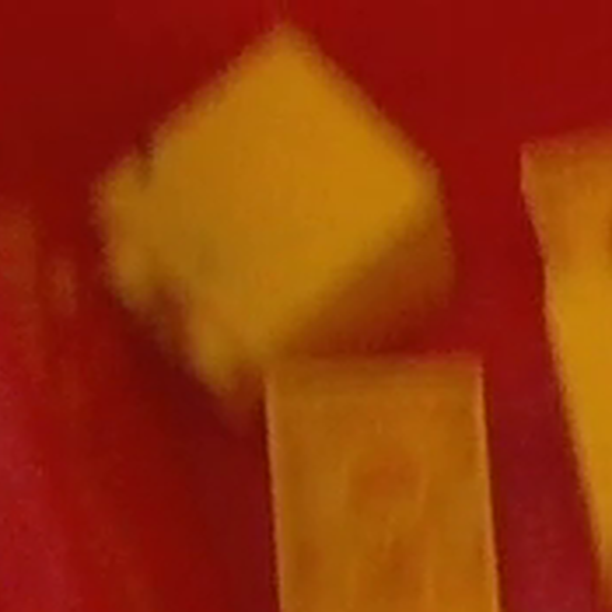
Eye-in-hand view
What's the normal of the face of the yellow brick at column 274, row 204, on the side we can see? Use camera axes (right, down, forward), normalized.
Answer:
[-0.18, -0.36, -0.92]
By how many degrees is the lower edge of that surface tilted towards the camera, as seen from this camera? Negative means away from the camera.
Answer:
25
